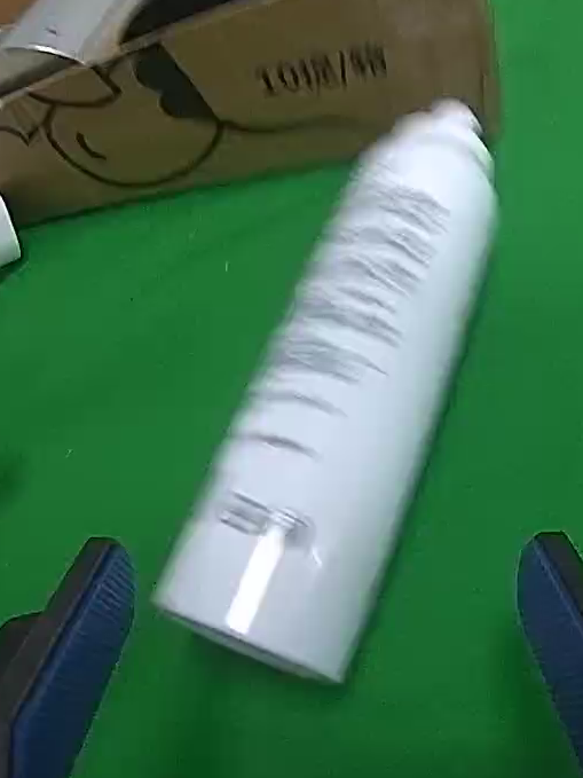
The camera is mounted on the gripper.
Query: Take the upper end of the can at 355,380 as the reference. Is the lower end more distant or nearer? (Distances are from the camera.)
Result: nearer
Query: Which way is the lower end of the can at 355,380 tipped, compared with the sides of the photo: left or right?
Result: left
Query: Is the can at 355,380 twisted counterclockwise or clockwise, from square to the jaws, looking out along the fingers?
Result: clockwise
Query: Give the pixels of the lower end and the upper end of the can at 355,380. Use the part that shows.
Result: 242,654 and 463,104
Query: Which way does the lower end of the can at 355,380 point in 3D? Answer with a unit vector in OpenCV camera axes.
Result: x=-0.38, y=0.86, z=-0.35
